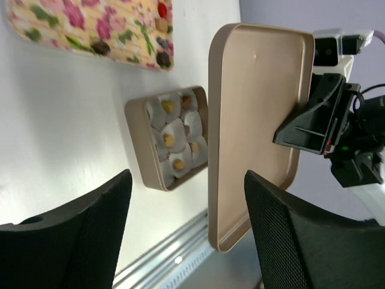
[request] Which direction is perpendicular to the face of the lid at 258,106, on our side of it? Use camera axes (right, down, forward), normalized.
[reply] x=0.72, y=0.21, z=-0.67
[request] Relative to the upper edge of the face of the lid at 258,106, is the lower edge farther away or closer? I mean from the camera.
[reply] Farther away
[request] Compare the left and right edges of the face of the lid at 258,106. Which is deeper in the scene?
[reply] Right
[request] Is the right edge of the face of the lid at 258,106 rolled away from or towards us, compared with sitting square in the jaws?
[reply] Away
